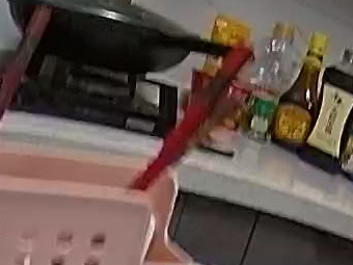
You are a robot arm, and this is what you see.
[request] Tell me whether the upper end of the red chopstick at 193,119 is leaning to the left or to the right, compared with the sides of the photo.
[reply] right
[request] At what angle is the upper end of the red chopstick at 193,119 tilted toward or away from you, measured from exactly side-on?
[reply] 2° away
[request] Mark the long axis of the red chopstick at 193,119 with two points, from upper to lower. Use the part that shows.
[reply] 246,46 and 138,193
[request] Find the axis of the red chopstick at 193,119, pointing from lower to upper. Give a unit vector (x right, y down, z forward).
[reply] x=0.58, y=-0.81, z=0.00
